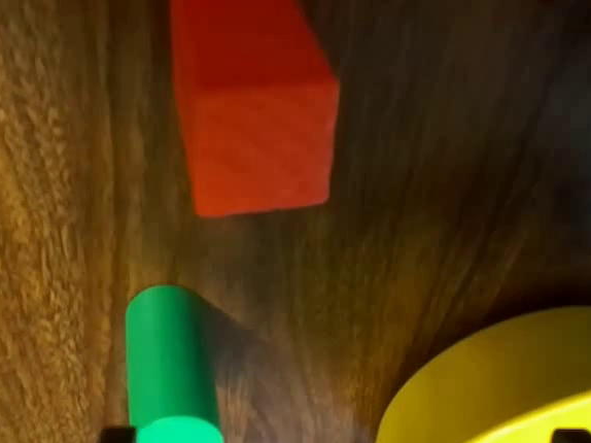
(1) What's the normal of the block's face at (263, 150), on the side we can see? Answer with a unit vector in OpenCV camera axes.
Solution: [0.21, 0.61, -0.76]
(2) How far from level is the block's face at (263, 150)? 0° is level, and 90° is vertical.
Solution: 2°.
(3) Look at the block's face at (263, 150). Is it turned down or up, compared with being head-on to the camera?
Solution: Down.
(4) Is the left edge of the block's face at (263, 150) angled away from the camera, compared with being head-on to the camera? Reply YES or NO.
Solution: NO
